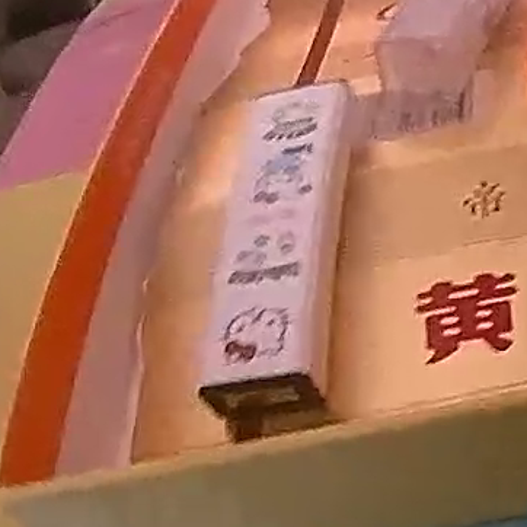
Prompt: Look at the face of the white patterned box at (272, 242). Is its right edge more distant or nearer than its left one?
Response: Nearer

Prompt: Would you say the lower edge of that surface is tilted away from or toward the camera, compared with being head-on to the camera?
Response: Toward

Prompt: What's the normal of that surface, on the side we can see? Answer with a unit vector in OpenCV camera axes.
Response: x=-0.38, y=-0.59, z=-0.71

